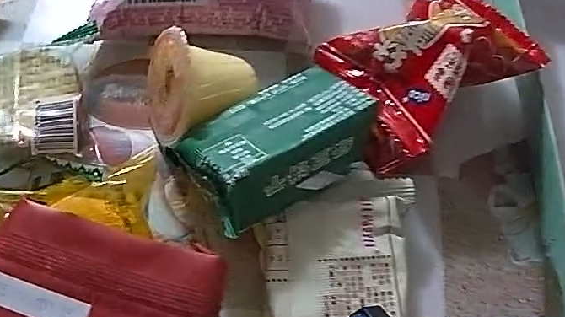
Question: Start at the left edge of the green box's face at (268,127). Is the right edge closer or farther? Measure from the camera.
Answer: Closer

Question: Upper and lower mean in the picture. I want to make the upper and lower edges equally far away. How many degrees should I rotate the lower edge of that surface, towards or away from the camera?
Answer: Turn it 56° away from the camera

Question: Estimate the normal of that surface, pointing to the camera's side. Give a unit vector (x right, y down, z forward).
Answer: x=-0.10, y=-0.79, z=-0.61

